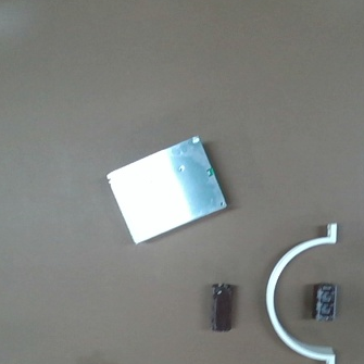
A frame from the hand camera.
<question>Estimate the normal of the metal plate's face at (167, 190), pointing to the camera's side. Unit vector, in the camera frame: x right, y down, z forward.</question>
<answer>(-0.12, -0.05, -0.99)</answer>
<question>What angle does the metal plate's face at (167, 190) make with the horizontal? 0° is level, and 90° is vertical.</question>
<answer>1 degree</answer>
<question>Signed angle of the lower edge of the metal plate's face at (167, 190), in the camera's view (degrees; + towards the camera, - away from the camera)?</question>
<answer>2</answer>
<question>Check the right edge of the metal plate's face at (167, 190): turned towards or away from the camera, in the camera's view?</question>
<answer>towards</answer>
